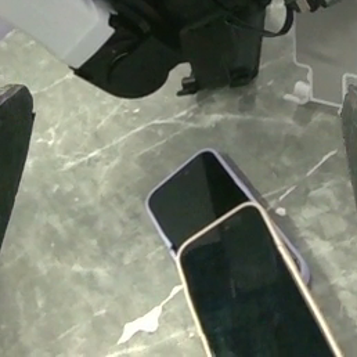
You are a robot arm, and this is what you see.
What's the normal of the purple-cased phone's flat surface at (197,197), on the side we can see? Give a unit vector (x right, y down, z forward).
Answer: (-0.49, -0.54, -0.68)
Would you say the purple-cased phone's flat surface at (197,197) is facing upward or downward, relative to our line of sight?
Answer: Up
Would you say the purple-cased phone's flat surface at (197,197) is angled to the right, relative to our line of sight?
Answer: No
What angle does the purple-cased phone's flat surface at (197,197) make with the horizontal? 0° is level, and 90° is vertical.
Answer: 4 degrees
